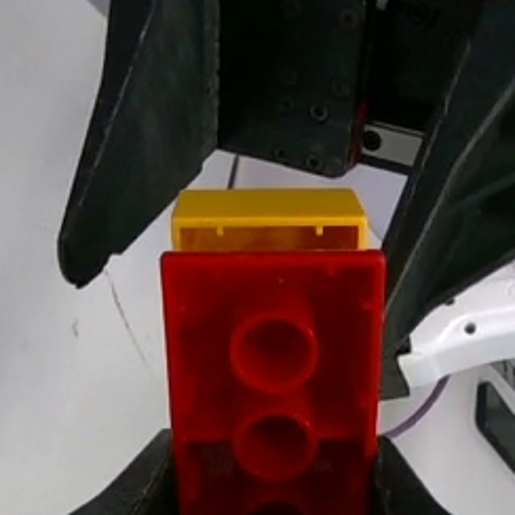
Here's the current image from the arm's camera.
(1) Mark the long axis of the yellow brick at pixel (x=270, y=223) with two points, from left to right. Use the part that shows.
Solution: (x=171, y=226) and (x=368, y=220)
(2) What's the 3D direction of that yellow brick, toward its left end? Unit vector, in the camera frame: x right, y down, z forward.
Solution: [-0.98, 0.03, 0.17]
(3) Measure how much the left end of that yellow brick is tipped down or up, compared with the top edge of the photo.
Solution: 2° down
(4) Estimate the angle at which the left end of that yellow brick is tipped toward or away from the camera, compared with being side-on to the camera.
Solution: 9° away
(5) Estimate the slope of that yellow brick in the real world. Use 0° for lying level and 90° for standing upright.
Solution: 57°
